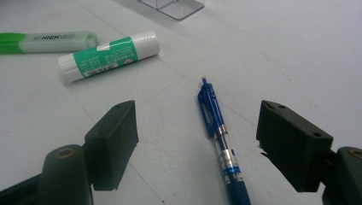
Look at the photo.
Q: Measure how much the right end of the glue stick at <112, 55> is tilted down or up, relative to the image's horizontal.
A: up by 18°
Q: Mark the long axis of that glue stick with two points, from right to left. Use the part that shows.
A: <157, 40> and <62, 71>
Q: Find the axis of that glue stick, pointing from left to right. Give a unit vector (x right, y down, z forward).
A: (0.89, -0.38, 0.25)
